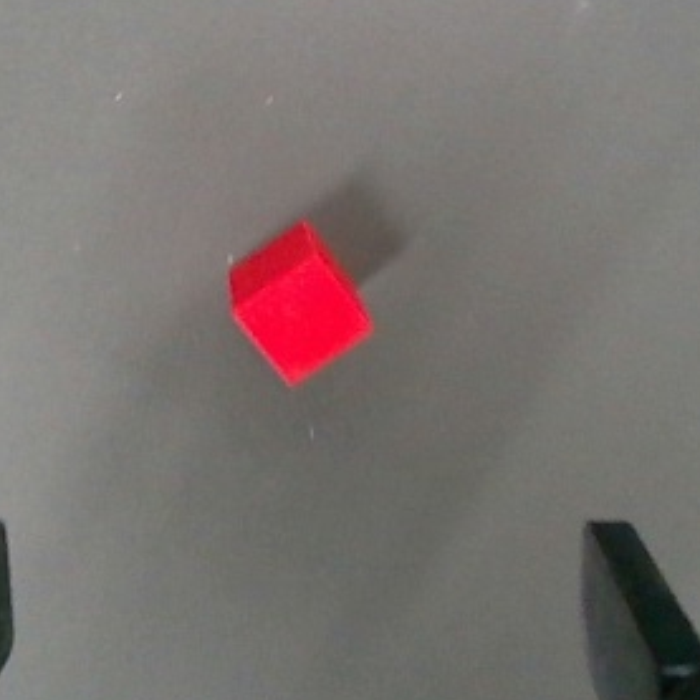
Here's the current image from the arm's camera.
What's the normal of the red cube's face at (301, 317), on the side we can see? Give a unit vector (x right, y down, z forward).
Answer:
(0.08, 0.38, -0.92)
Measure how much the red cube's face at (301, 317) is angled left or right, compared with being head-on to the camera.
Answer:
right by 2°
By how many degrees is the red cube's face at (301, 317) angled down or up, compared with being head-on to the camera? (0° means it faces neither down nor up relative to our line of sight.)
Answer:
down by 21°
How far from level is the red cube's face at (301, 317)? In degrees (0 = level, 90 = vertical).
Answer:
6°
